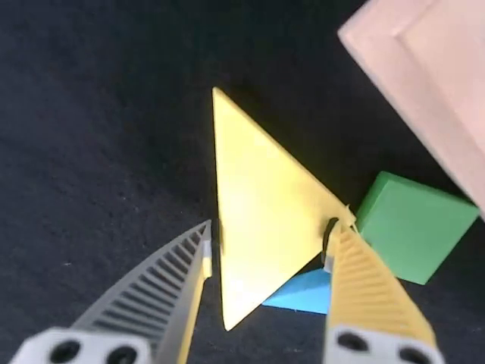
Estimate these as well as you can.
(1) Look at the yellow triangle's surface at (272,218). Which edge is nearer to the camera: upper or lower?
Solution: The upper edge.
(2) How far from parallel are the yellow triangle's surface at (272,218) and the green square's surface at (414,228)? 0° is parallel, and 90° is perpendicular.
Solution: 8°.
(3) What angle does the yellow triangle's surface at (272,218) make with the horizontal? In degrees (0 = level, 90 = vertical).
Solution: 9°.
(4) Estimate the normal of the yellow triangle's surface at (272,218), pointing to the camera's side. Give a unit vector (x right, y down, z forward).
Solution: [0.02, 0.32, -0.95]
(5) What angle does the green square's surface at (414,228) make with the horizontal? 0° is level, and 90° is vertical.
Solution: 1°.
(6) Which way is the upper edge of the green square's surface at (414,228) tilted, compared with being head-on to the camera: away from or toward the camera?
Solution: Toward the camera.
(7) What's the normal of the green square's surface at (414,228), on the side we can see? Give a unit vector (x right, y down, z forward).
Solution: [0.04, 0.46, -0.89]
